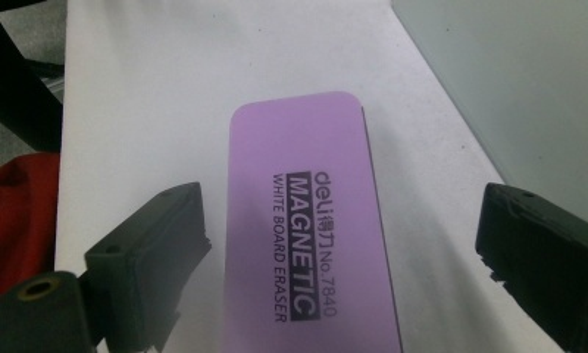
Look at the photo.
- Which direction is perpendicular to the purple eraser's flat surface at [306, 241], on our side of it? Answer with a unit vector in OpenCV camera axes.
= [-0.17, -0.41, -0.90]
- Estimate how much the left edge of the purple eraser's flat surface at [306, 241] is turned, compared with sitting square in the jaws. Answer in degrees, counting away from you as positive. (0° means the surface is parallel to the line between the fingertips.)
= 8
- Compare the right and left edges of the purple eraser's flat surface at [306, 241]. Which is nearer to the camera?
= the right edge
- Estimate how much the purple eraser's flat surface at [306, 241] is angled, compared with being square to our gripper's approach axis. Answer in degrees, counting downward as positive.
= -42
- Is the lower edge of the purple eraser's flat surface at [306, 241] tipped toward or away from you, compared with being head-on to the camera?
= toward me
